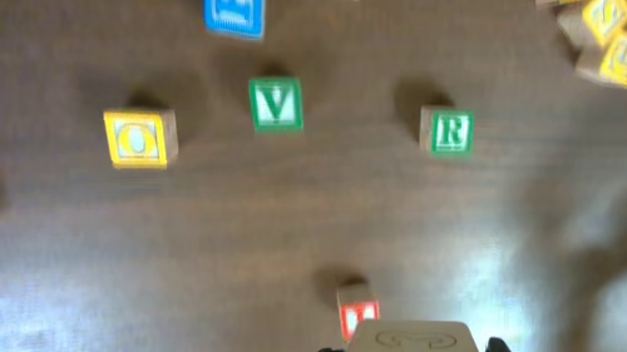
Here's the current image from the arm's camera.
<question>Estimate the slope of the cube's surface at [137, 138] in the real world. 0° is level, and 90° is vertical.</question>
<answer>1°</answer>
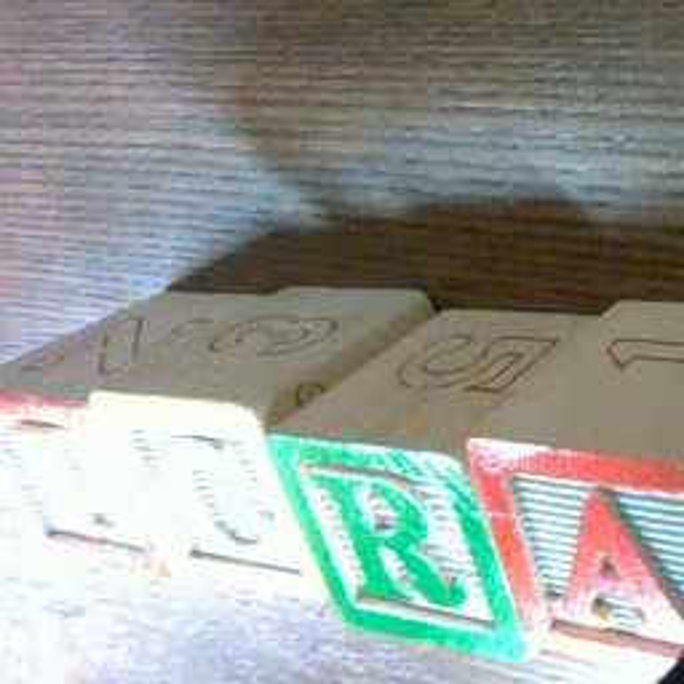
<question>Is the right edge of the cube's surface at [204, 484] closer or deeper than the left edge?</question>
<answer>closer</answer>
